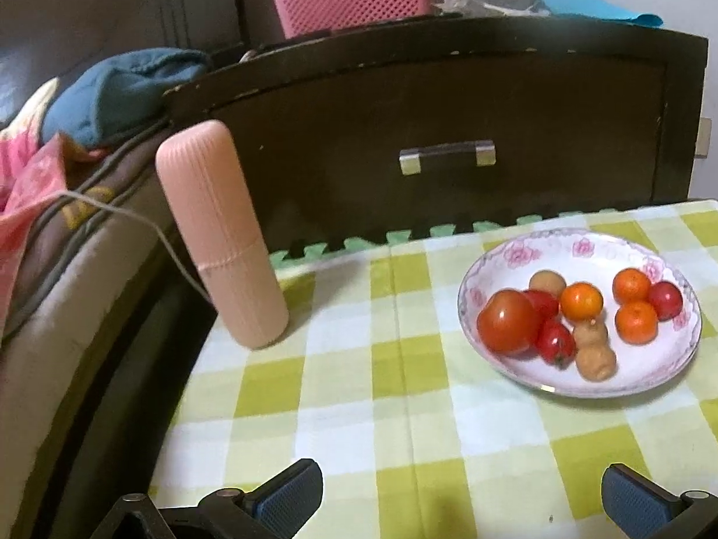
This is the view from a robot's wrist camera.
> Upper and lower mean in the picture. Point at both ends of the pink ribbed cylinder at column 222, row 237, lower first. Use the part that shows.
column 267, row 345 and column 187, row 128
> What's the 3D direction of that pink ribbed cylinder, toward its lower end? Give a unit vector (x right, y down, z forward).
x=0.19, y=0.82, z=0.54
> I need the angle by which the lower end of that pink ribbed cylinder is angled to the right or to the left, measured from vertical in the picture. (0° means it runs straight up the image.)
20° to the right.
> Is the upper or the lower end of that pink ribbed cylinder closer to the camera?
The upper end.
